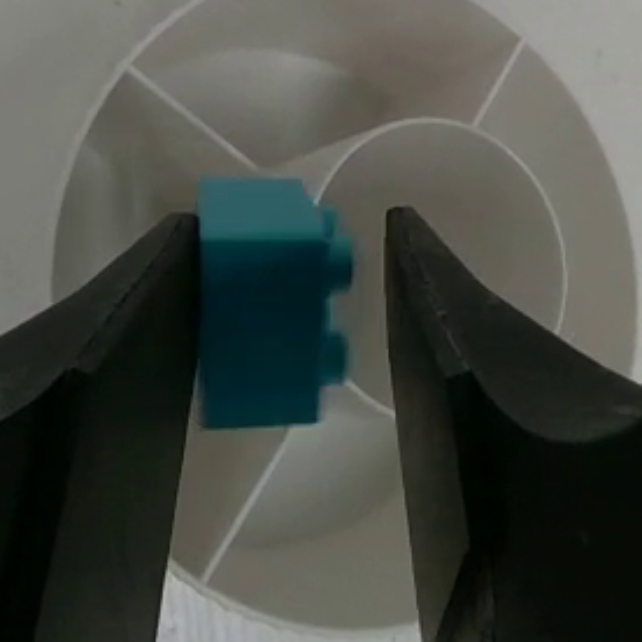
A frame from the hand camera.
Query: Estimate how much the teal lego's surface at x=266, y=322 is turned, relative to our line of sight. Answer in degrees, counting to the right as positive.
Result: 5
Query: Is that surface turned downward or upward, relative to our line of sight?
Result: Down
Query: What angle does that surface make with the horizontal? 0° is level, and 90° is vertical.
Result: 30°
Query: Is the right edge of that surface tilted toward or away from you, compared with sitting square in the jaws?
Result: Away
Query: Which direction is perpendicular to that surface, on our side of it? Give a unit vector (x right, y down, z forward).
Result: x=0.13, y=0.43, z=-0.89
